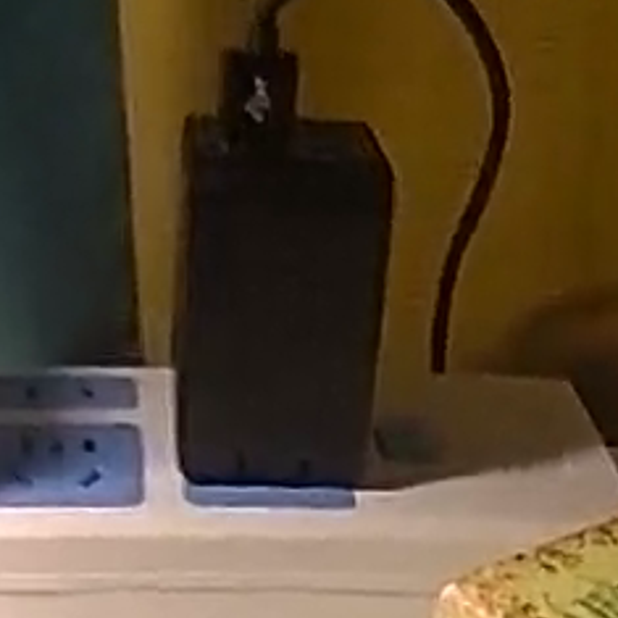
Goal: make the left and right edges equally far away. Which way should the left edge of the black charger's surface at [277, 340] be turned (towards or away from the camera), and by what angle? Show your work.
Normal (right, down, forward): x=-0.02, y=0.39, z=-0.92
Result: Turn it towards the camera by 2 degrees.
